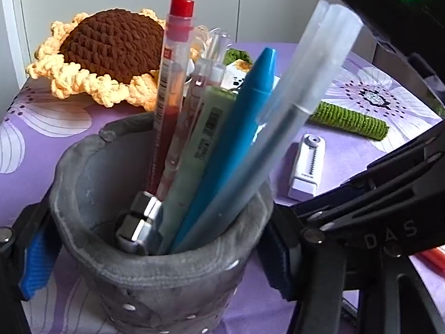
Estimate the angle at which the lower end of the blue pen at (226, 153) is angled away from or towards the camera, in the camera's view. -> 26 degrees away from the camera
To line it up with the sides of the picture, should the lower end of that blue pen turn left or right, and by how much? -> turn it 27 degrees right
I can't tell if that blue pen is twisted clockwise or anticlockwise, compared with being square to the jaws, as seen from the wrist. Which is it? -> clockwise
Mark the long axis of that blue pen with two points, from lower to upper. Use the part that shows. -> (171, 252) and (275, 49)
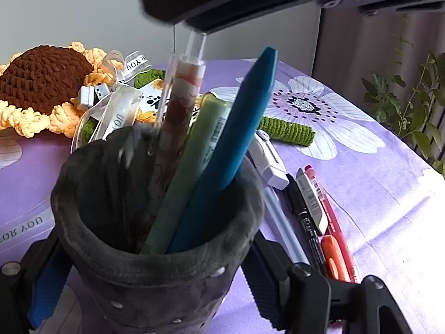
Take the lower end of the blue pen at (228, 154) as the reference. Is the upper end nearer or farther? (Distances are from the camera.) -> nearer
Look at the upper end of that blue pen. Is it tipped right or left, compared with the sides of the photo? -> right
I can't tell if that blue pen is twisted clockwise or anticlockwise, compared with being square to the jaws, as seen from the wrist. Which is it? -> clockwise
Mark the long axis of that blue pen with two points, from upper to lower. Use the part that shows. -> (275, 49) and (173, 255)
